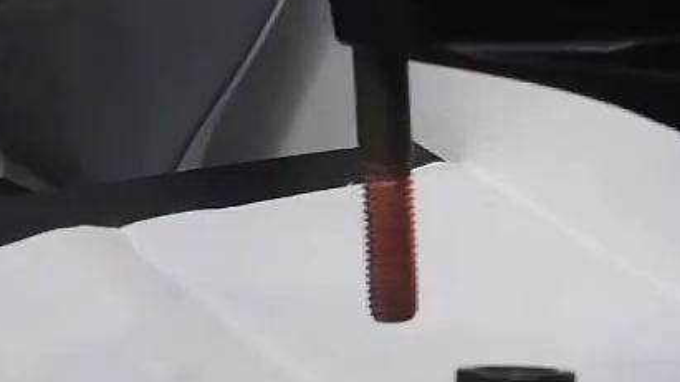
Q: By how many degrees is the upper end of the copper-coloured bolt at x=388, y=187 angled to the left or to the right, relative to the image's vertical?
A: 3° to the left
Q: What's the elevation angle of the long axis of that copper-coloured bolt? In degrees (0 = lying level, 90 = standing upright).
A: 64°
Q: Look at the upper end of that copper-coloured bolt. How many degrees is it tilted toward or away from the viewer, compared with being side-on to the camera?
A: 5° toward the viewer
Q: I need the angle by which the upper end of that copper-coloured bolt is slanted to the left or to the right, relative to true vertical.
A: 19° to the left
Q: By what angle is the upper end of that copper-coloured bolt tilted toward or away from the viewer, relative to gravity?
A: 19° away from the viewer
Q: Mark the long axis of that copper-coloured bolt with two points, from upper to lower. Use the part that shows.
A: x=380, y=48 and x=395, y=322
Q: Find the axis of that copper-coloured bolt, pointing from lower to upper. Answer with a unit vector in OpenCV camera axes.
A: (-0.05, -1.00, -0.08)
